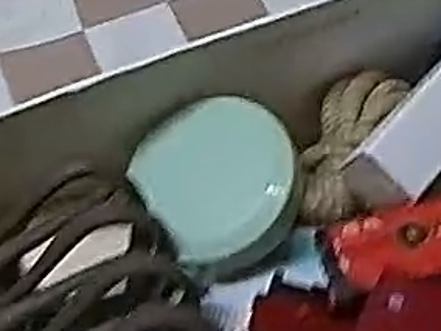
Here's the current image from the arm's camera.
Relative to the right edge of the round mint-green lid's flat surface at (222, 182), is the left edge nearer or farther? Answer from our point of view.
farther
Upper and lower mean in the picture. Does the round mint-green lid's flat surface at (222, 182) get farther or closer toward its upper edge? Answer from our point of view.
farther
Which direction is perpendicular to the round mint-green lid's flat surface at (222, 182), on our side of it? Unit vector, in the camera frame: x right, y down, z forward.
(-0.26, -0.41, -0.88)
